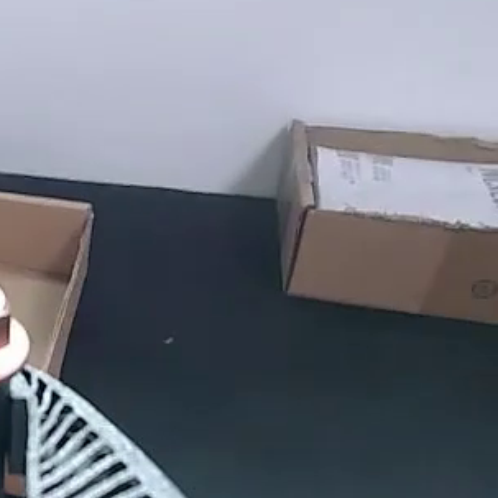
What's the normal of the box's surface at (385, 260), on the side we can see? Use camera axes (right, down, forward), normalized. x=-0.02, y=0.50, z=-0.87
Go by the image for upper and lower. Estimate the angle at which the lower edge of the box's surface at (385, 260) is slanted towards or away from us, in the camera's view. away by 31 degrees
